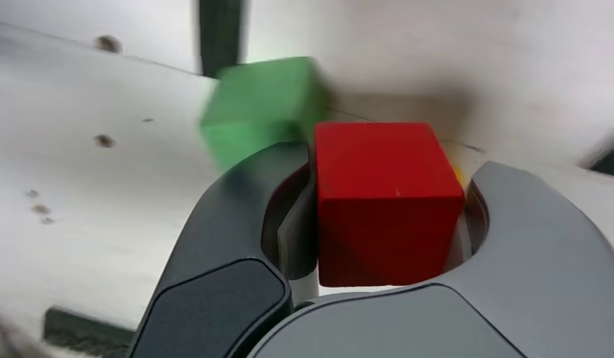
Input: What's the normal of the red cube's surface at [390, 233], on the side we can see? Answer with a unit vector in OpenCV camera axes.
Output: [-0.04, 0.57, -0.82]
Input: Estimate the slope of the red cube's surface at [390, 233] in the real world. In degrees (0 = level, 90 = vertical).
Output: 15 degrees
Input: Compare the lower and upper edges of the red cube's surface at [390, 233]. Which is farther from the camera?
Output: lower
